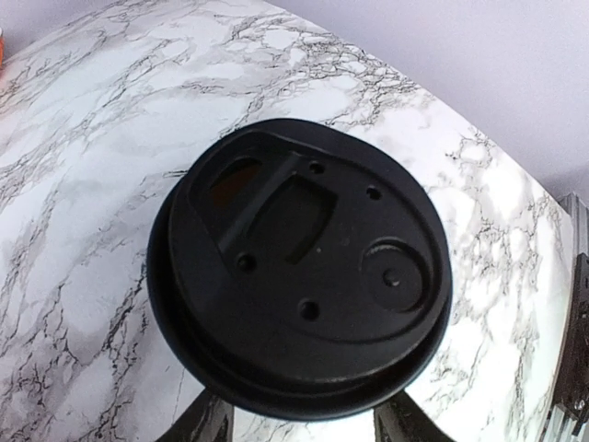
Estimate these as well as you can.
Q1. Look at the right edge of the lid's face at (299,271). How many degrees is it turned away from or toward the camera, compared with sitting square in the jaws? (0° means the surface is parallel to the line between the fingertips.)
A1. 8° away

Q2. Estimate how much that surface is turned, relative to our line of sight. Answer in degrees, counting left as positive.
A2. -7

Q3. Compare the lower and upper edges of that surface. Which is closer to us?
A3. lower

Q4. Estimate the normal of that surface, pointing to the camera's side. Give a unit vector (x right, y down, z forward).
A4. (0.10, -0.56, -0.82)

